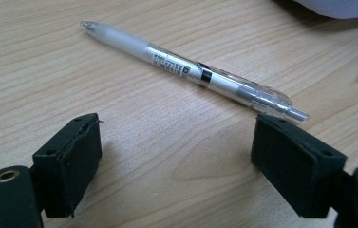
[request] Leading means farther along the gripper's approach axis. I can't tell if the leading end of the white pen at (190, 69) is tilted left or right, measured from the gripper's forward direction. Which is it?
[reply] Left
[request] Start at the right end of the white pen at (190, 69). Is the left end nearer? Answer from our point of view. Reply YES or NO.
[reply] NO
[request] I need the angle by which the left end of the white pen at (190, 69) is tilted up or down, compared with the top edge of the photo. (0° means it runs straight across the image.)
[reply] Up by 23 degrees
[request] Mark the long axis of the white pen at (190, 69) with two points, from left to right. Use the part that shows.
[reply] (81, 24) and (306, 118)
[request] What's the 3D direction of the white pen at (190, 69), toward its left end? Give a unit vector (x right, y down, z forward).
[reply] (-0.89, -0.43, 0.14)
